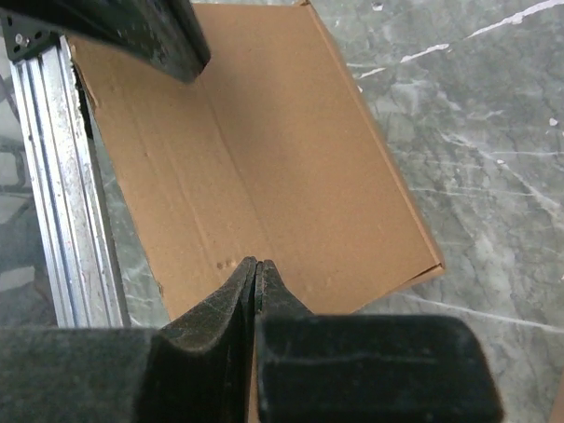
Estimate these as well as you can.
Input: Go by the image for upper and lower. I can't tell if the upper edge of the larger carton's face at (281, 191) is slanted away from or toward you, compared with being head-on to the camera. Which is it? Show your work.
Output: Normal (right, down, forward): x=0.43, y=-0.32, z=-0.84
Result: Away from me
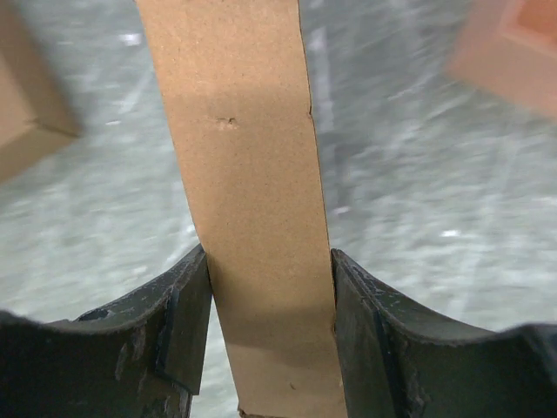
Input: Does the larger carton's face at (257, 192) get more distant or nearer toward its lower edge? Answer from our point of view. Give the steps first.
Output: Normal (right, down, forward): x=-0.06, y=0.32, z=-0.94
Result: More distant
